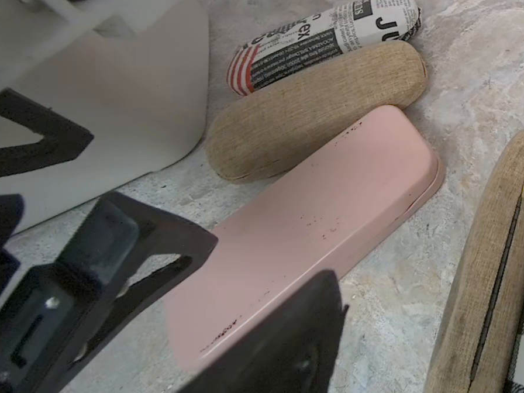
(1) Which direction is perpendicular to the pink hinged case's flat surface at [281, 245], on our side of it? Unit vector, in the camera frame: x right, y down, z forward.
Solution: (-0.57, -0.34, -0.75)
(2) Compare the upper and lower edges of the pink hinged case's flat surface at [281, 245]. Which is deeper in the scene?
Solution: Upper.
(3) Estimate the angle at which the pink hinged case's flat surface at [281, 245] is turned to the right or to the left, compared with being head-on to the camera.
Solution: 35° left.
